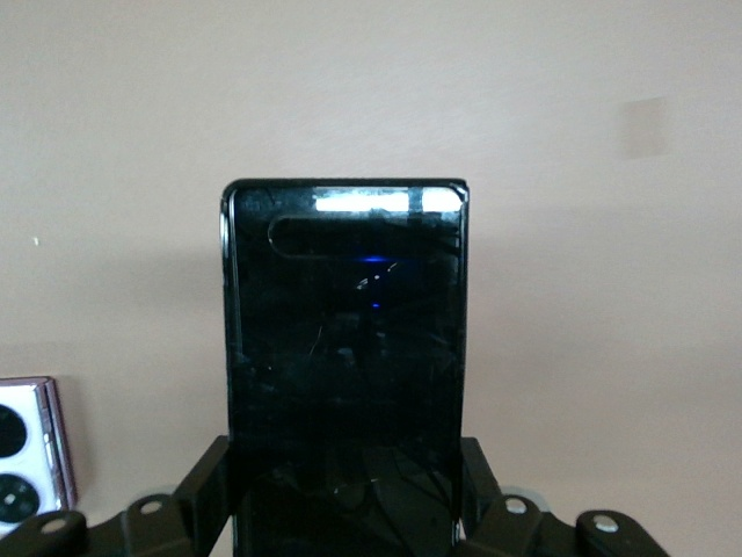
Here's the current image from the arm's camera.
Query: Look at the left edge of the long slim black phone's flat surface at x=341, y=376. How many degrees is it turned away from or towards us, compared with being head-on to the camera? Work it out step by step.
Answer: Normal (right, down, forward): [0.00, 0.09, -1.00]
Result: Away by 4 degrees
